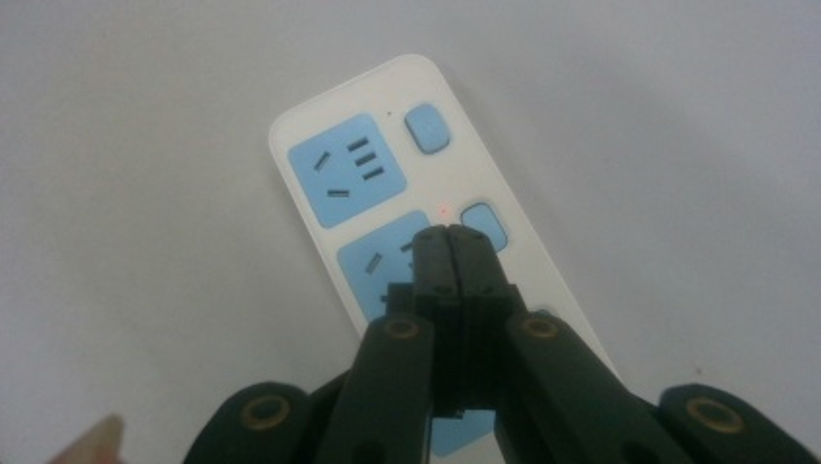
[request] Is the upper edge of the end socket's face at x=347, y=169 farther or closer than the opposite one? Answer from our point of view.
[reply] Farther
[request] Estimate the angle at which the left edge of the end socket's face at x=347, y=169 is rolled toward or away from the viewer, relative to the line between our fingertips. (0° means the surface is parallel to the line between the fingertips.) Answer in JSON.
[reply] {"direction": "away", "degrees": 2}
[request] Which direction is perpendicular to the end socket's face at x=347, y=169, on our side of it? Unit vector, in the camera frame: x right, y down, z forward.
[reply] [-0.03, -0.20, -0.98]
